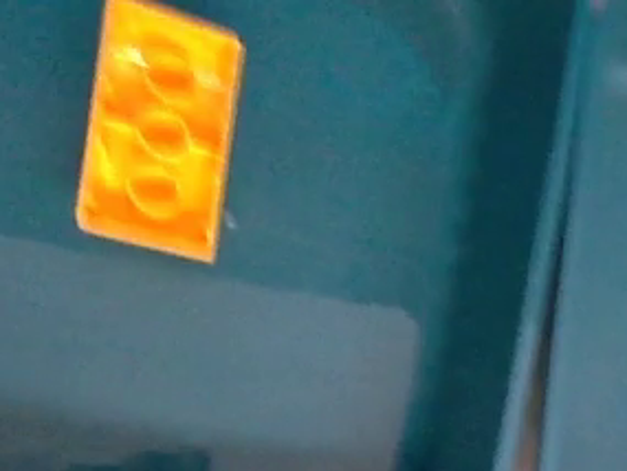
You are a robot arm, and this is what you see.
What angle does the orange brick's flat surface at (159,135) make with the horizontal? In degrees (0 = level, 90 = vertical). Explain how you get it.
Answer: Normal (right, down, forward): x=0.13, y=-0.23, z=-0.96
Up: x=0.16, y=-0.24, z=-0.96
Result: 2°.
